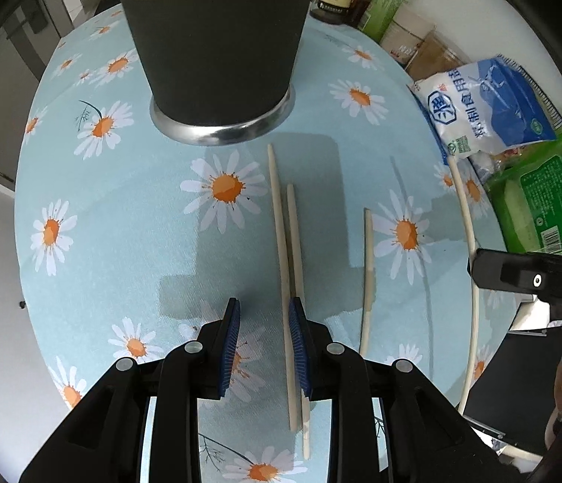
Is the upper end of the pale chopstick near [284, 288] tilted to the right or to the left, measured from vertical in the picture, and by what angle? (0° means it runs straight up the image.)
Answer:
4 deg left
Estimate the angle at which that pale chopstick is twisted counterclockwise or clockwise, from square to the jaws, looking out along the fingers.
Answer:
5 deg CCW
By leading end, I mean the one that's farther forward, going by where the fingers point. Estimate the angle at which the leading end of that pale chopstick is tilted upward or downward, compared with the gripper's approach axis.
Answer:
65 deg up
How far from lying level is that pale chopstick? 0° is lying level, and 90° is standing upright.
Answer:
0 deg
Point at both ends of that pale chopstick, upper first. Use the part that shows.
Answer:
[271, 144] and [293, 432]
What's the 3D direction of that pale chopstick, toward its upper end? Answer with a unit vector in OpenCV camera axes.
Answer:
x=-0.08, y=-0.98, z=0.18
